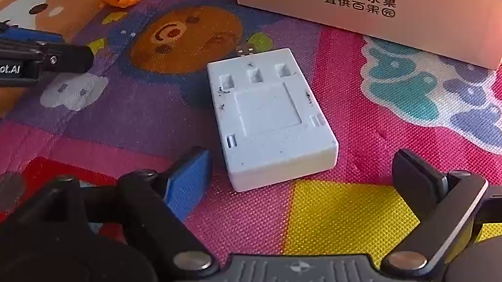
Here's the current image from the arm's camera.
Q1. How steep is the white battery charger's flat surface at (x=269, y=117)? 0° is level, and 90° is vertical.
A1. 1°

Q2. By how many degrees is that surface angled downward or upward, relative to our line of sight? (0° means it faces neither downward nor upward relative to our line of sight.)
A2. upward by 43°

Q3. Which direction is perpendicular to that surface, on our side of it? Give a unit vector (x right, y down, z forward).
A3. x=-0.12, y=-0.64, z=-0.76

